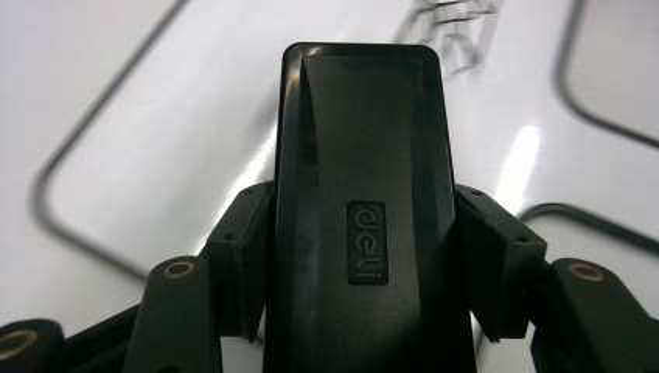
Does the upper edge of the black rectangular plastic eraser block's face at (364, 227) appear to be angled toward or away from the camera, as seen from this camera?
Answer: Away from the camera.
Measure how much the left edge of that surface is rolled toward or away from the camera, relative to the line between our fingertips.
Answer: 2 degrees toward the camera.
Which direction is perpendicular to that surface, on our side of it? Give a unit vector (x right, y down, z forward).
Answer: [0.03, -0.33, -0.94]
